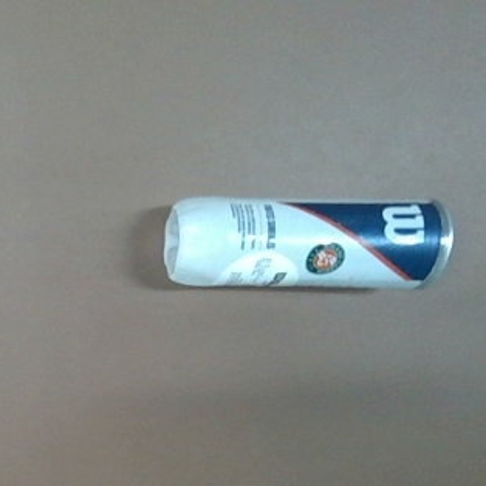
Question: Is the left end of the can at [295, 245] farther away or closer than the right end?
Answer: Closer

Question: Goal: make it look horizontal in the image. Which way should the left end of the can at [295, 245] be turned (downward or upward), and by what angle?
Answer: Turn it downward by 1°

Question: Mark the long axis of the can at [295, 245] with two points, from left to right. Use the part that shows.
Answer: [165, 241] and [451, 248]

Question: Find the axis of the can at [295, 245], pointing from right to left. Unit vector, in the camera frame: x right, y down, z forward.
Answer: [-0.95, -0.06, -0.31]

